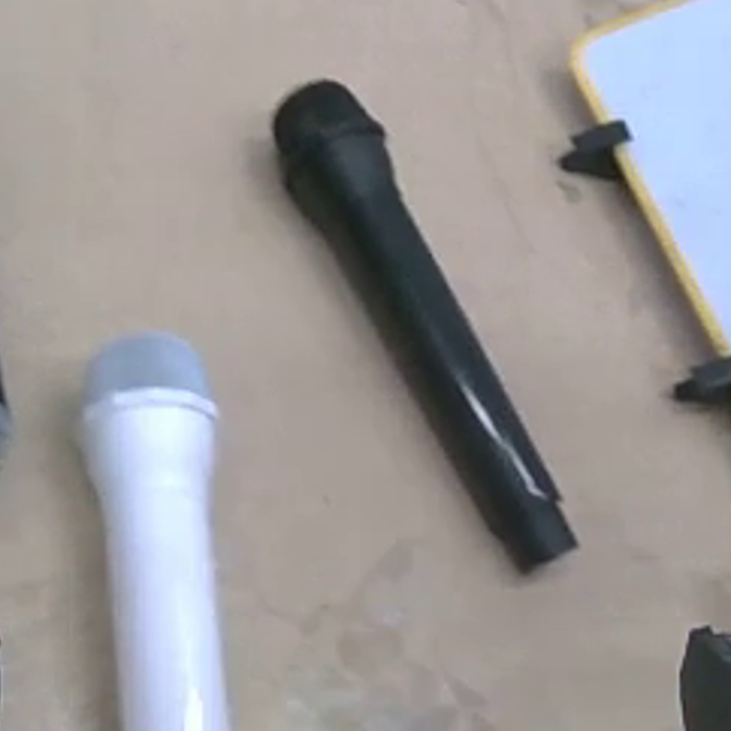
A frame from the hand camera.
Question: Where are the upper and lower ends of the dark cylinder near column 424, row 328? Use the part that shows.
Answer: column 292, row 92 and column 551, row 557

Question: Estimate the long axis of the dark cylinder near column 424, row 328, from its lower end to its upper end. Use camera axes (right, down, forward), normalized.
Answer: (-0.46, -0.85, 0.27)

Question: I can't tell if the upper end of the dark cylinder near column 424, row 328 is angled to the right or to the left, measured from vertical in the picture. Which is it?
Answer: left

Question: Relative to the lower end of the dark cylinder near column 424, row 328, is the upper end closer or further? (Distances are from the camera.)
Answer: further

